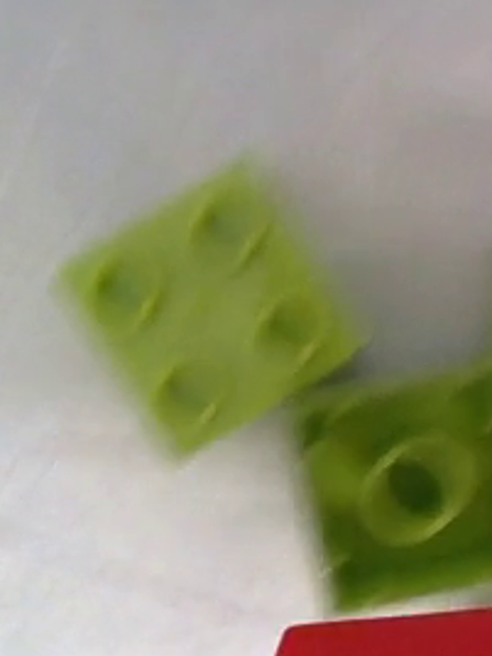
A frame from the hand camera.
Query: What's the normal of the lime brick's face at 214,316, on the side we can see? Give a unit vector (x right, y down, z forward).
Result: x=-0.12, y=0.03, z=-0.99
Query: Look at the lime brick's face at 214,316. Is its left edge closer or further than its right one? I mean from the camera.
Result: Further
